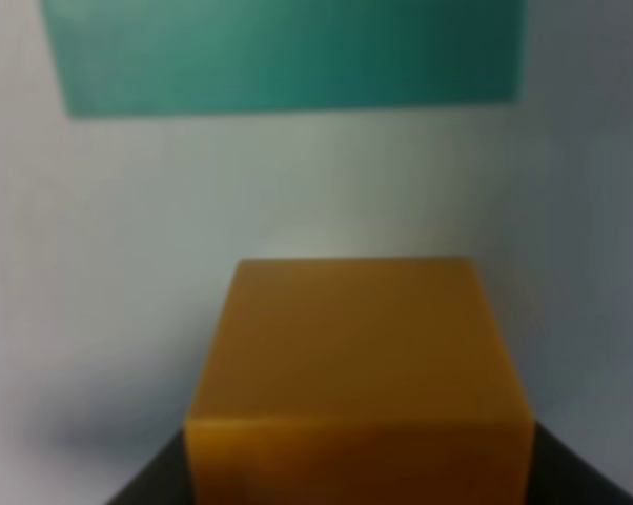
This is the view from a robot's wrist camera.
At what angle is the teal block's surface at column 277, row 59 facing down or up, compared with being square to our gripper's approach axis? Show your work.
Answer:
Normal (right, down, forward): x=0.01, y=0.41, z=-0.91
Fingers: x=0.01, y=-0.38, z=0.93
Result: 2 degrees down
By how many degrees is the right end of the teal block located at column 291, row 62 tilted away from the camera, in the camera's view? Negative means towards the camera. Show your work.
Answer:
Ends: right column 522, row 53; left column 51, row 68
Axis, left to right (right, down, forward): x=1.00, y=-0.04, z=0.00
Result: -2
